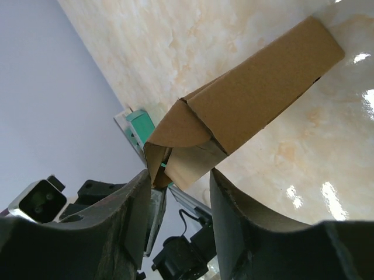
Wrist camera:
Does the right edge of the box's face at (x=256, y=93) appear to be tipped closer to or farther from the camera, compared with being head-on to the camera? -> farther
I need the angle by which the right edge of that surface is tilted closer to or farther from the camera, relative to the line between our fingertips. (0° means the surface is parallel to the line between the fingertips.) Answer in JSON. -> {"direction": "farther", "degrees": 5}
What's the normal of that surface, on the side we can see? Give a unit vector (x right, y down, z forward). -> [0.10, -0.17, -0.98]
